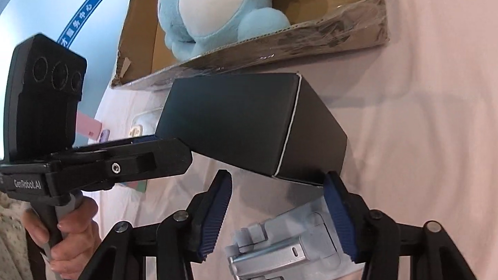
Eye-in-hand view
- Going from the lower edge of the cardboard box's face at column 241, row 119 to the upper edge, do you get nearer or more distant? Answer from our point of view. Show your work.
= Normal (right, down, forward): (-0.57, -0.24, -0.78)
Result: More distant
